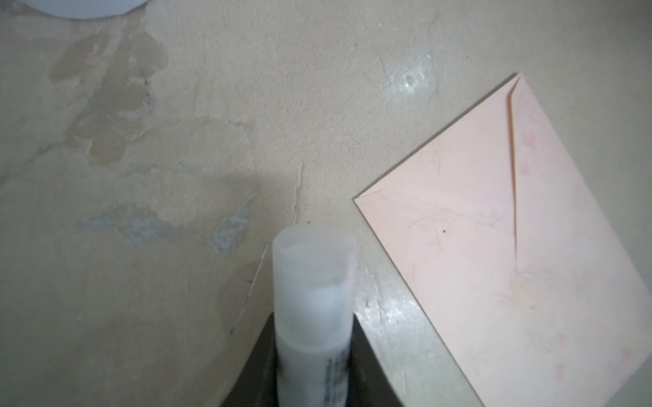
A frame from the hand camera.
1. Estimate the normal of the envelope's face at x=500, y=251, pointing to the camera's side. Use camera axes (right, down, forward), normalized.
x=0.17, y=-0.01, z=-0.99
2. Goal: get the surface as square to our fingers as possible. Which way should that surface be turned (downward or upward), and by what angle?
Turn it 29° down.
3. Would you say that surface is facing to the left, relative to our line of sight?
No.
